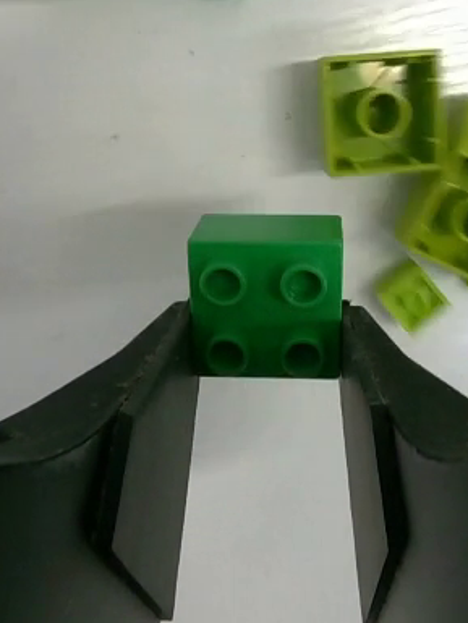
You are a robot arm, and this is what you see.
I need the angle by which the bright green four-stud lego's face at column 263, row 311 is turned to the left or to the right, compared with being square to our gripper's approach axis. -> 2° left
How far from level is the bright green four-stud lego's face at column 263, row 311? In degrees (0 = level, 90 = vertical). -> 7°
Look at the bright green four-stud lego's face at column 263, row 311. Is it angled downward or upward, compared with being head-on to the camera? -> Down
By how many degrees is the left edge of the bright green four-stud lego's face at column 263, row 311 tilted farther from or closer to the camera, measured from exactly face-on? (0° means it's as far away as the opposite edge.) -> 5° farther
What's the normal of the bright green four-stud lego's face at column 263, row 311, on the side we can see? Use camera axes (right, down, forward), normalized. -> [-0.12, 0.38, -0.92]
